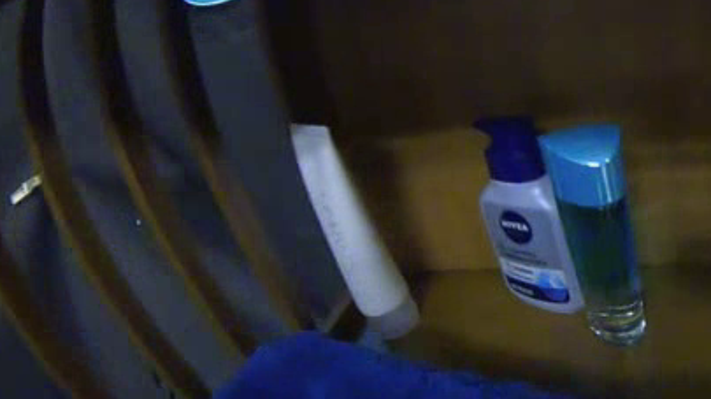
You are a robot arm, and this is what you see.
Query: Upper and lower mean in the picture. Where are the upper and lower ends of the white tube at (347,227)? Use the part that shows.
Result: (303,118) and (403,334)
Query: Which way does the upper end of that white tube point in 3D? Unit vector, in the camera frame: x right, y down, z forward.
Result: [-0.38, -0.87, -0.33]
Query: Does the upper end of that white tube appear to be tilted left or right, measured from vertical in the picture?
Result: Left
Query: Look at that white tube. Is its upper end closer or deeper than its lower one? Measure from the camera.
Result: Closer
